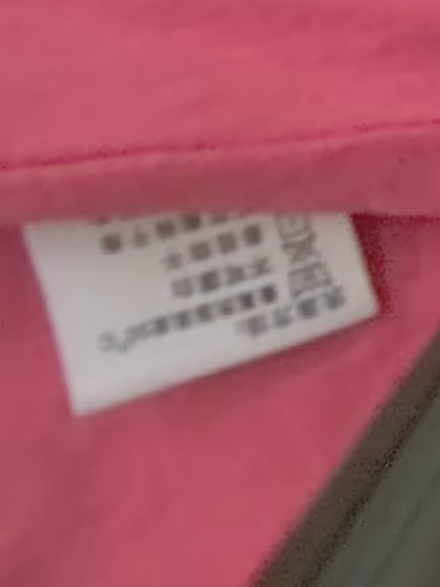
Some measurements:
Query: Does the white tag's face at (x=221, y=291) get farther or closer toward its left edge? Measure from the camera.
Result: farther
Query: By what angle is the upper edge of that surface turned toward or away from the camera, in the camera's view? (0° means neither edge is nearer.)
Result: 3 degrees away
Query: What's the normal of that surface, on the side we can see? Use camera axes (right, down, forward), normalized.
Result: (-0.22, -0.05, -0.97)
